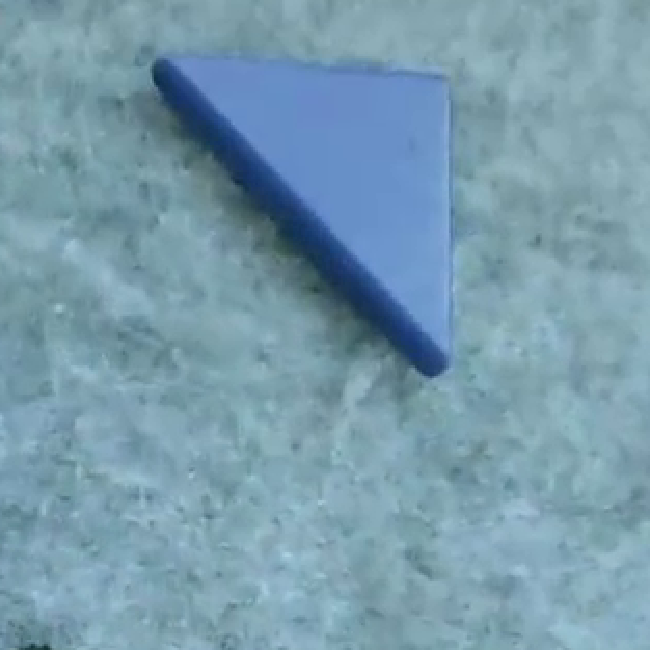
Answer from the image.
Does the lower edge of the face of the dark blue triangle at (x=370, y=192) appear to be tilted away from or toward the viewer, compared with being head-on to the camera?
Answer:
Toward the viewer.
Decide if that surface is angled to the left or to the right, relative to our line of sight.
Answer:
To the right.
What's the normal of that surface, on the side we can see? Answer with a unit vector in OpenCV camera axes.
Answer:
[0.40, -0.31, -0.86]
